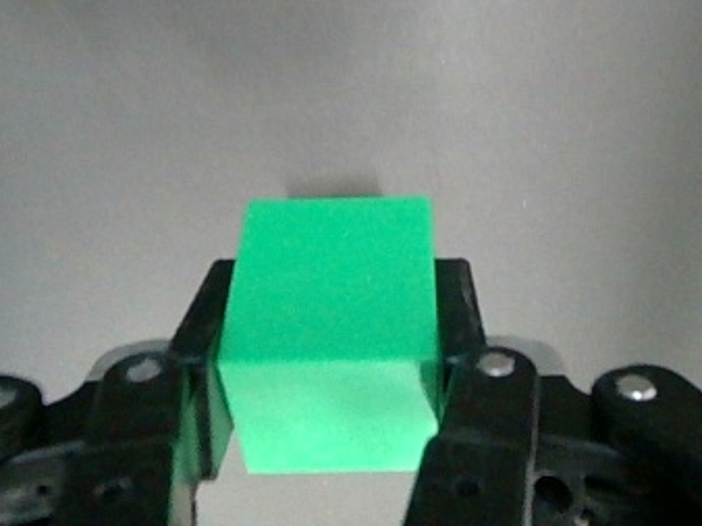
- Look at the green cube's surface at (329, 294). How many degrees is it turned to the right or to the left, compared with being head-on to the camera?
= left by 3°
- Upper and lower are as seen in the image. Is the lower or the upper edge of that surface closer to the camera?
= lower
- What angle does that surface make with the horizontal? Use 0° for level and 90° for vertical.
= 86°
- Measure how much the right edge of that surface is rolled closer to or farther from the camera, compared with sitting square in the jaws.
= farther by 2°
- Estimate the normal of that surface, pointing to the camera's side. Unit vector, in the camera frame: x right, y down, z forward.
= x=-0.02, y=-0.64, z=-0.77
